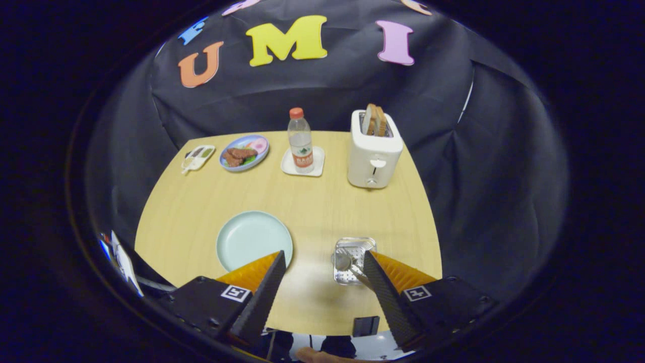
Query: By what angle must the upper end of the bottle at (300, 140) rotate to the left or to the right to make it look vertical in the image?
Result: turn it 8° right
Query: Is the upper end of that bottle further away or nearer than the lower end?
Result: nearer
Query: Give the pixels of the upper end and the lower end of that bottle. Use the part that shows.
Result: (296, 107) and (305, 173)
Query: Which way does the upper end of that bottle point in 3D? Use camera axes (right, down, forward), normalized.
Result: (-0.02, -0.65, -0.76)
